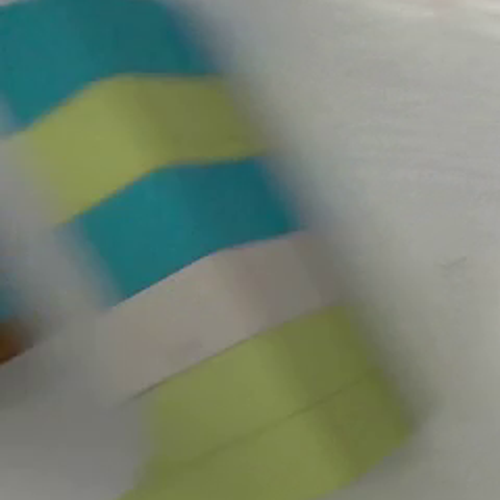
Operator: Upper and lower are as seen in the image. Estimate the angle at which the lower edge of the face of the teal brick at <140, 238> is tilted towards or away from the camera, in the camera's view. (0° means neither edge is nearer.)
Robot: Away by 14 degrees.
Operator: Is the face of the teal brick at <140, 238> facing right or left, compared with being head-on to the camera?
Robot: Left.
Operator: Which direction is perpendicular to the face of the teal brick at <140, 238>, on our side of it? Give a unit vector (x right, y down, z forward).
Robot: x=-0.57, y=0.19, z=-0.80
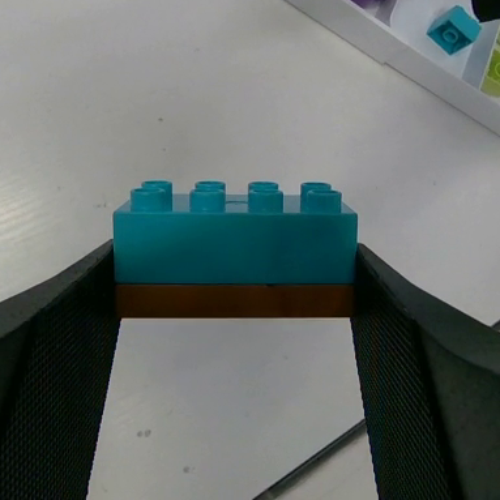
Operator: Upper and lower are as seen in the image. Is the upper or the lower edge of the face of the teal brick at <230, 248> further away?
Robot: Lower.
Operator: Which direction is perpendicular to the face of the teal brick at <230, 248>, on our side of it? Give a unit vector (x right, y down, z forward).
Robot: x=0.02, y=0.23, z=-0.97
